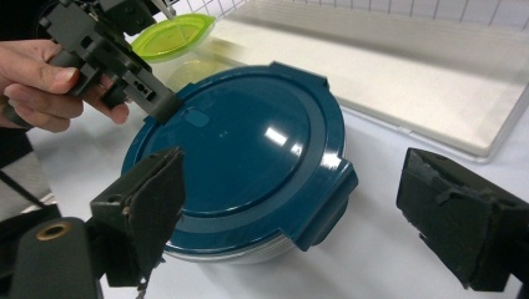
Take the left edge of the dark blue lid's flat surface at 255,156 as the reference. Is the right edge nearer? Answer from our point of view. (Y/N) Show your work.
Normal (right, down, forward): [-0.29, -0.59, -0.75]
Result: Y
